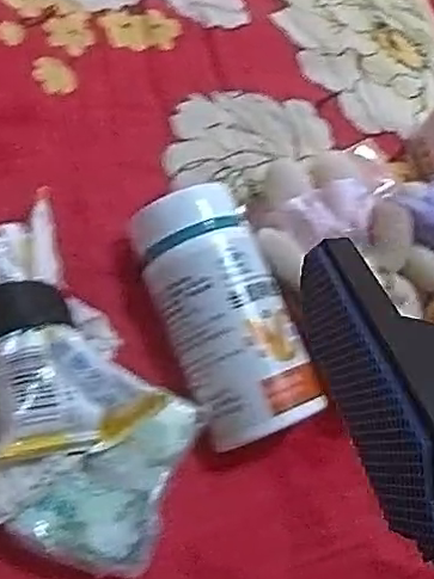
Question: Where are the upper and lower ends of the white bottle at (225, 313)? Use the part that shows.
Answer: (175, 190) and (275, 435)

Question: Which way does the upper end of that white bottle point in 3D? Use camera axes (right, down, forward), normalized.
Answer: (-0.38, -0.91, 0.19)

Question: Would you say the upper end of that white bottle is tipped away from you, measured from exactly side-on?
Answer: Yep.

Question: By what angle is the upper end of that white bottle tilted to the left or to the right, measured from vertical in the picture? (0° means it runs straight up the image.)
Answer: 22° to the left.

